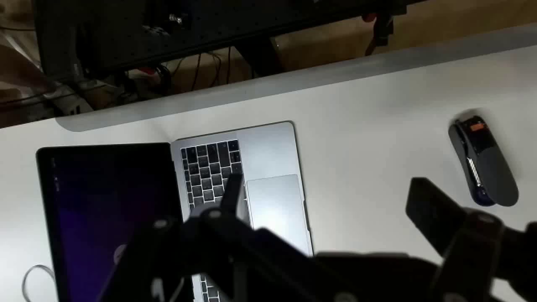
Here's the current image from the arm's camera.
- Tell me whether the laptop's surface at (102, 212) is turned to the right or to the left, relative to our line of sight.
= to the right
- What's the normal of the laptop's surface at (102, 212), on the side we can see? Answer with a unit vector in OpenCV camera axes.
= (0.92, -0.14, -0.38)
